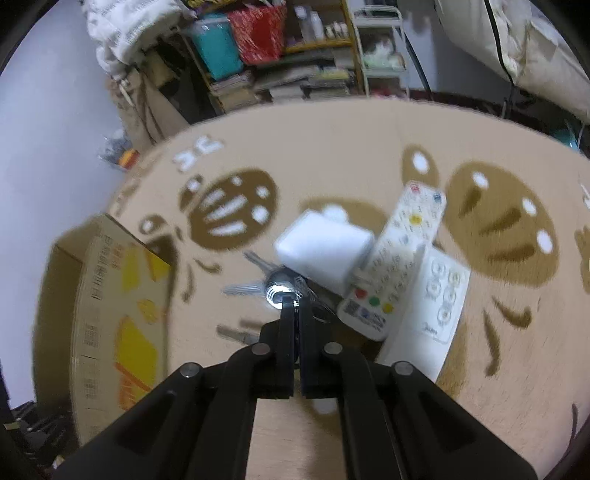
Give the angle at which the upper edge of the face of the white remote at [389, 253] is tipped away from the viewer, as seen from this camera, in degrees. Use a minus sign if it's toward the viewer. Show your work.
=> Normal (right, down, forward): (-0.25, -0.49, -0.83)
Result: 26
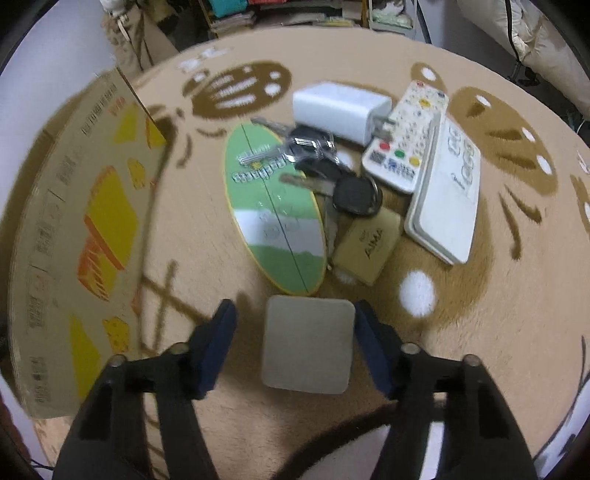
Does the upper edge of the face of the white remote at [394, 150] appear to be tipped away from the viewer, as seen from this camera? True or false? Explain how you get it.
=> Normal (right, down, forward): (-0.15, -0.32, -0.94)
Result: True.
